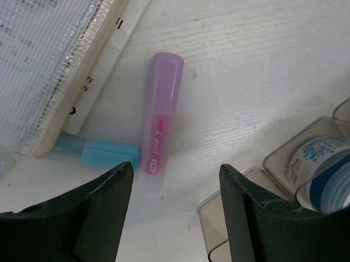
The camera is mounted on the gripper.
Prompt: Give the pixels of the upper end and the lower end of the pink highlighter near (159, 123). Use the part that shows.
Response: (171, 53) and (148, 190)

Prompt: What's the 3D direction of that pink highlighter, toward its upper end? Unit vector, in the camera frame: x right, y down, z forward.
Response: (0.18, -0.94, -0.28)

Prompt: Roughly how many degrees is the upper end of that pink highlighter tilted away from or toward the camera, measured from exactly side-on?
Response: 16 degrees toward the camera

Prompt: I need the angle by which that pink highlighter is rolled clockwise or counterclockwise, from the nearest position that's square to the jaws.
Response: 13 degrees clockwise

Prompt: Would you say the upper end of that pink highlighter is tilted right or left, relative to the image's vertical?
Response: right

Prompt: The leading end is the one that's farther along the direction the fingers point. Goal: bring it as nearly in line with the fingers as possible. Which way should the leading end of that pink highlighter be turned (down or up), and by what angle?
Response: turn it 58 degrees down

